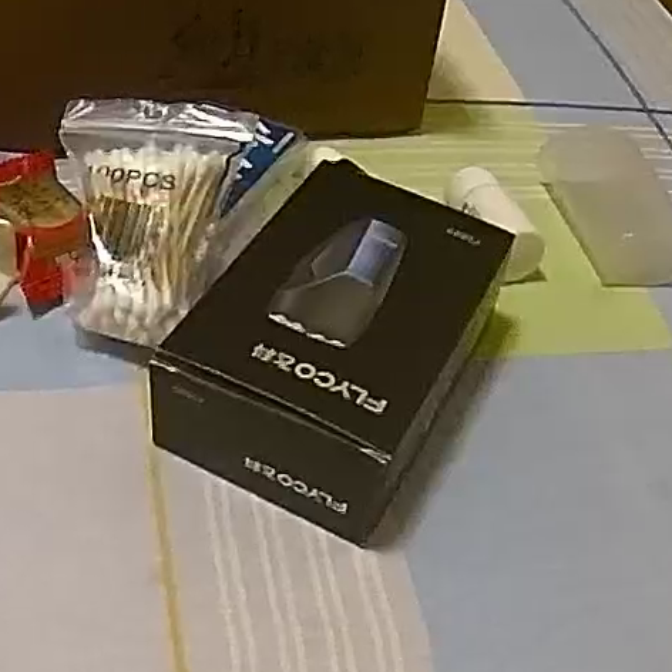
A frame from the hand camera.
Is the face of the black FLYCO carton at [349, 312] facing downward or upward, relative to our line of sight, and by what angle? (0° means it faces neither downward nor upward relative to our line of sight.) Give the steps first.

Normal (right, down, forward): [0.15, -0.73, -0.67]
Result: Upward by 49 degrees

